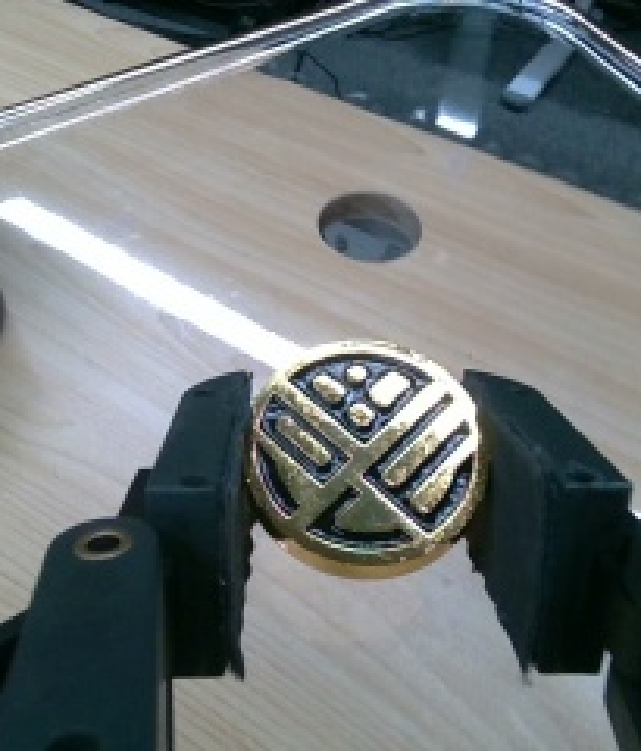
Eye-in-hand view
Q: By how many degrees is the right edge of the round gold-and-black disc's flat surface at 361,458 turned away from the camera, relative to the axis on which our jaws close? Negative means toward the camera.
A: -3
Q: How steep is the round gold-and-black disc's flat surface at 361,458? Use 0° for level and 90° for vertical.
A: 10 degrees
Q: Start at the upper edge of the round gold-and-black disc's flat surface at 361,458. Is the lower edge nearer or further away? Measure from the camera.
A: Nearer
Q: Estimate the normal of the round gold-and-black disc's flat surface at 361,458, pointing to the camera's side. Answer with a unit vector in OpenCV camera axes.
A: [-0.02, -0.46, -0.89]
